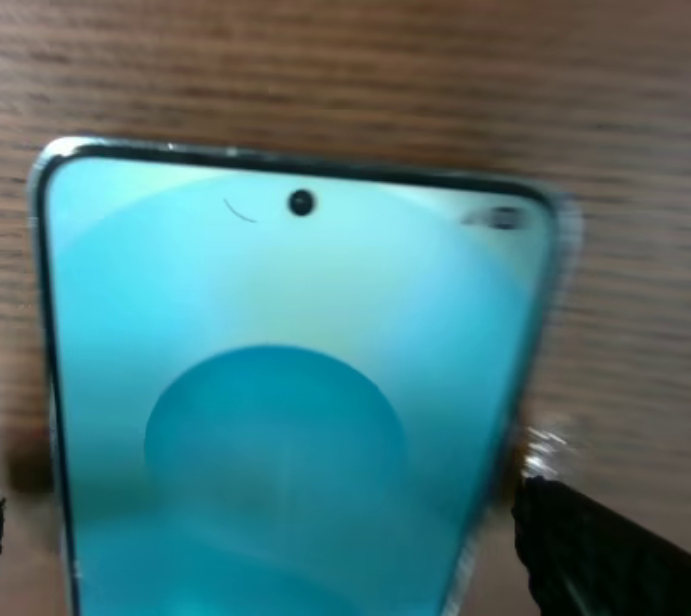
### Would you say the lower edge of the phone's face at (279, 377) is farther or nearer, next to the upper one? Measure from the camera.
Farther.

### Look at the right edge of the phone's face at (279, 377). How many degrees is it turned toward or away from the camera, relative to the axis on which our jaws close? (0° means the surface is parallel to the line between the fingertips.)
0 degrees.

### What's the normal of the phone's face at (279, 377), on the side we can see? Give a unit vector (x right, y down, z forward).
[0.13, 0.38, -0.92]

